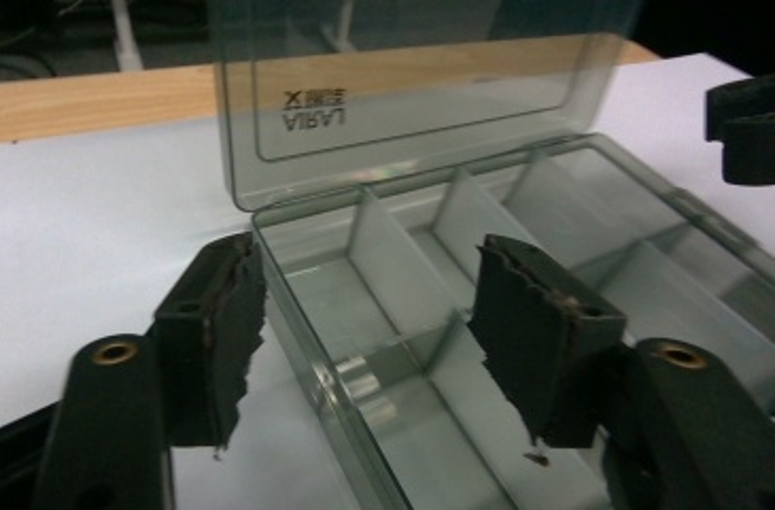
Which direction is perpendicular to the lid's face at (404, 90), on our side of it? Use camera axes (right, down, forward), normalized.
[0.52, 0.58, -0.62]
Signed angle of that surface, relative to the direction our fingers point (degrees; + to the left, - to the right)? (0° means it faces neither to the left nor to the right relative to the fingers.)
-28
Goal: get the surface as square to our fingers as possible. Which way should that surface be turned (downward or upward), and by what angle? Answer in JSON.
{"turn": "up", "degrees": 23}
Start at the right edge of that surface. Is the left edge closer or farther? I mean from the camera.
closer
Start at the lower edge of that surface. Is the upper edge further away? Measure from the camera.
no
